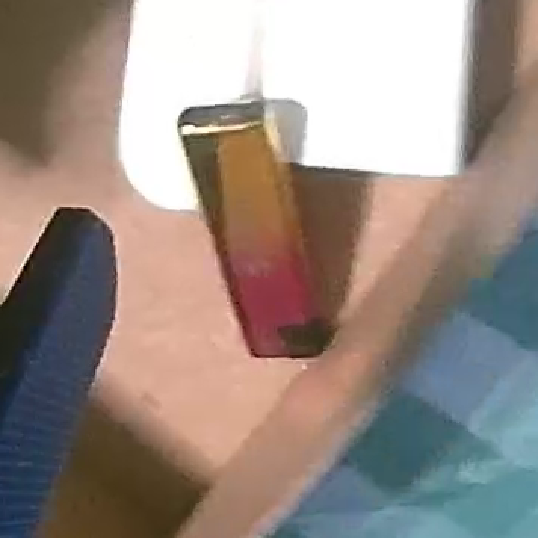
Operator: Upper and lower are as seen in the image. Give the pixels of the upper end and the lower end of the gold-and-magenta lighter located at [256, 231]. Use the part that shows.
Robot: [220, 99] and [295, 362]
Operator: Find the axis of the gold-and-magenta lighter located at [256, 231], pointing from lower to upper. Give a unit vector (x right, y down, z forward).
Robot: x=-0.21, y=-0.76, z=-0.62
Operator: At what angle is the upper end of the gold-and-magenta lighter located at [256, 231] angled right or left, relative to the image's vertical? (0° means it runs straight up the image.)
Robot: 16° left
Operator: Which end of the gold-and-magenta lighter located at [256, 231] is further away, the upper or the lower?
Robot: Lower
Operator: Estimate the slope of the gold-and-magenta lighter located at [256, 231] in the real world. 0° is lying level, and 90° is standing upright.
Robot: 26°
